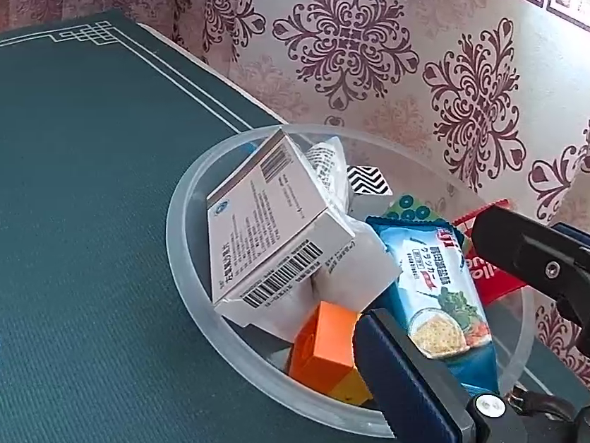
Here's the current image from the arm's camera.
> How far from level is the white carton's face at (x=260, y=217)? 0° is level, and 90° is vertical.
55 degrees
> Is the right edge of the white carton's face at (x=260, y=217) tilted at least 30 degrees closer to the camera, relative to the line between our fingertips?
Yes
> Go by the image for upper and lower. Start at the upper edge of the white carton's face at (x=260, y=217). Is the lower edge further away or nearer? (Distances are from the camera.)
Nearer
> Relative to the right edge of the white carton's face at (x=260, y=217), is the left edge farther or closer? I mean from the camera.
Farther
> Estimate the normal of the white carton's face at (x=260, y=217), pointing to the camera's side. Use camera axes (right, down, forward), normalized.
[-0.64, -0.59, -0.50]
